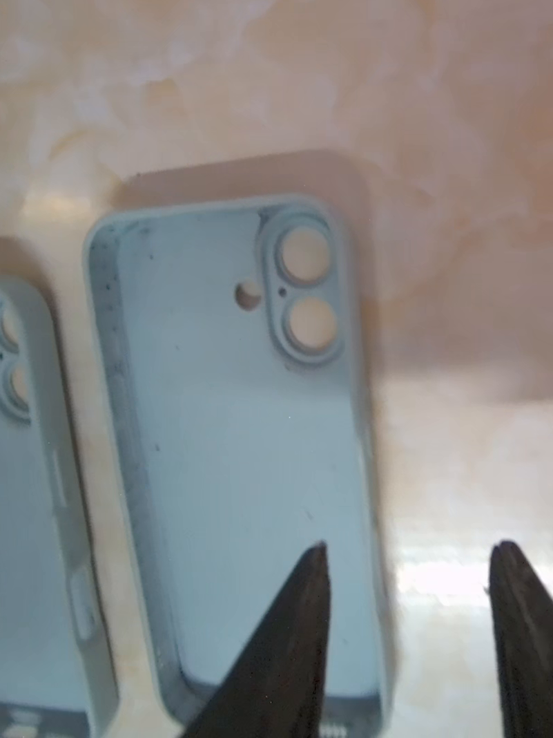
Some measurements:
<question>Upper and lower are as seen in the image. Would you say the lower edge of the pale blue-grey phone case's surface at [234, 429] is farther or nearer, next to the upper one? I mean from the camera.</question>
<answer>farther</answer>
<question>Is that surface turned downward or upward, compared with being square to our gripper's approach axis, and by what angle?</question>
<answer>18° upward</answer>
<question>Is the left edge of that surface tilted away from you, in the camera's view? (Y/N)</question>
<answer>Y</answer>
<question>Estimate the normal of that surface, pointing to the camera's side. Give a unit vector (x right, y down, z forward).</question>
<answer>x=-0.39, y=0.27, z=-0.88</answer>
